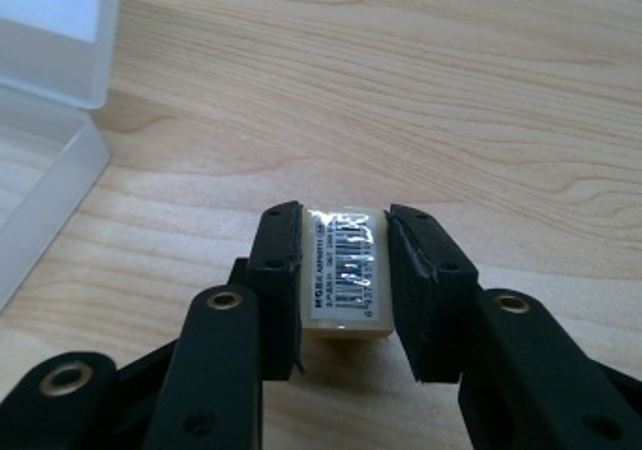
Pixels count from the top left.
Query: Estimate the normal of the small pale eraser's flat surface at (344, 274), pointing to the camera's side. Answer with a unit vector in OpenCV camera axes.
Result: x=0.10, y=-0.52, z=-0.85
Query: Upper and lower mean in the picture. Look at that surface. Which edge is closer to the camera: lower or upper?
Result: Lower.
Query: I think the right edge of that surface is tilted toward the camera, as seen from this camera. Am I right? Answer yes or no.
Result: No.
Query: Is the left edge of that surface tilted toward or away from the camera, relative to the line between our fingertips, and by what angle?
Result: Toward by 4°.
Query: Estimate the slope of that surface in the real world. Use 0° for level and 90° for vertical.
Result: 4°.
